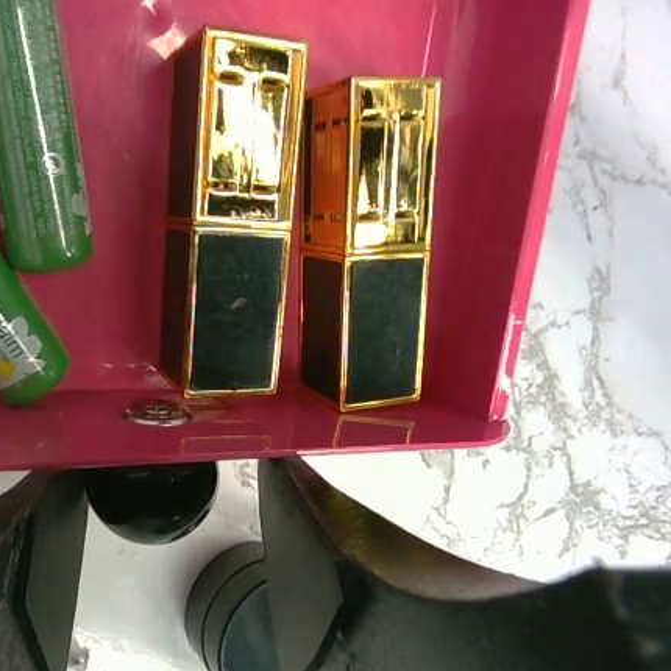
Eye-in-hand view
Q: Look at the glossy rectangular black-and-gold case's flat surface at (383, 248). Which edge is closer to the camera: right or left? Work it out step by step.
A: Normal (right, down, forward): x=0.43, y=0.18, z=-0.88
Result: the left edge
